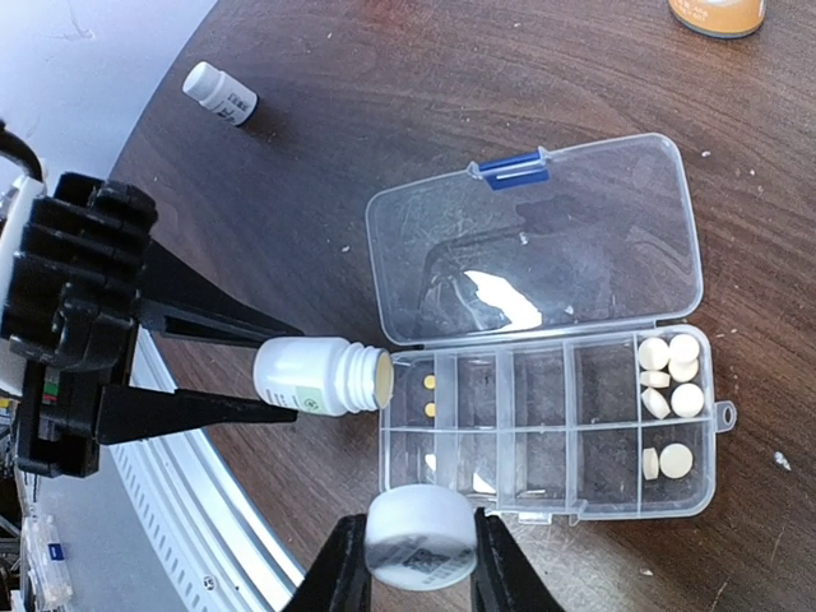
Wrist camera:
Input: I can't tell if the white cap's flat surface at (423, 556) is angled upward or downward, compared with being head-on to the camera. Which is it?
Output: downward
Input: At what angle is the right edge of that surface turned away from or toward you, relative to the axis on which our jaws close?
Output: 4 degrees away from me
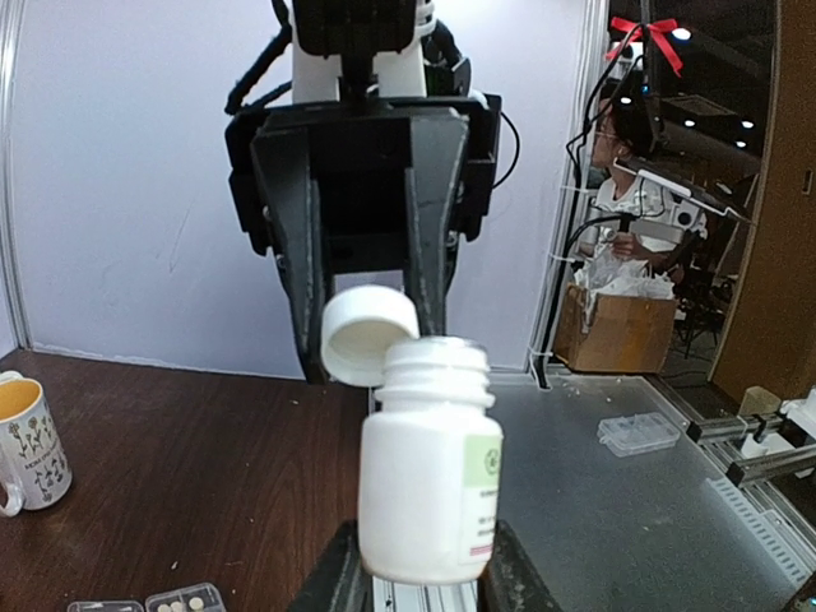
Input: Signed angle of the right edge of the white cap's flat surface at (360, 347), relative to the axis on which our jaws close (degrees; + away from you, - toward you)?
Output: 8
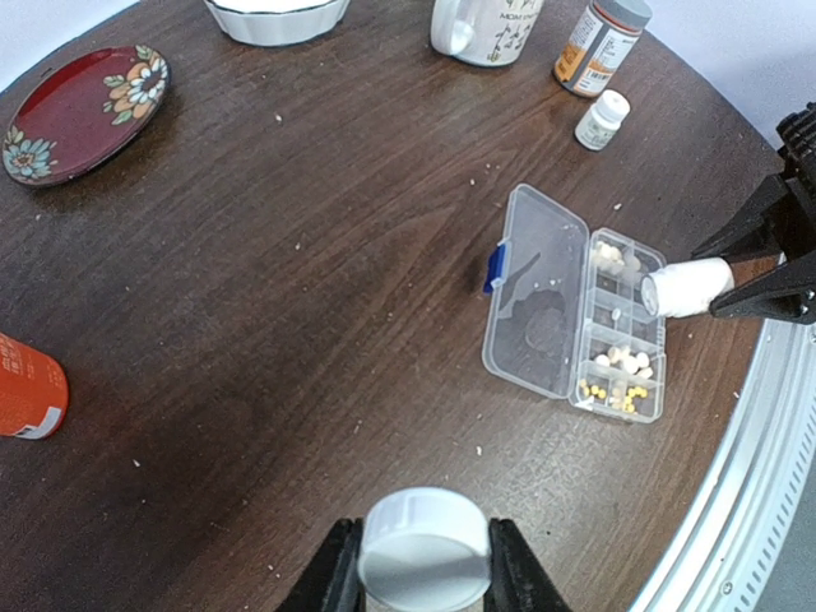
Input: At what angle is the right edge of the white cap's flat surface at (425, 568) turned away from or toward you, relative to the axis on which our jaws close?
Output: 1 degree toward me
